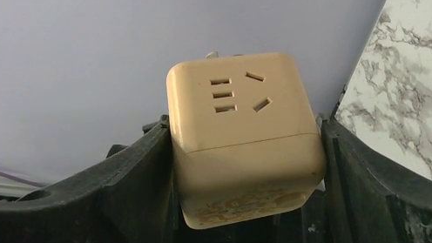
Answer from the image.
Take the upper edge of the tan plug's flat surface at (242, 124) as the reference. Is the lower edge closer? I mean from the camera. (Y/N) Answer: Y
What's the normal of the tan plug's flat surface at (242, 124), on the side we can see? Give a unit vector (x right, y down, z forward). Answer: (-0.05, -0.46, -0.89)
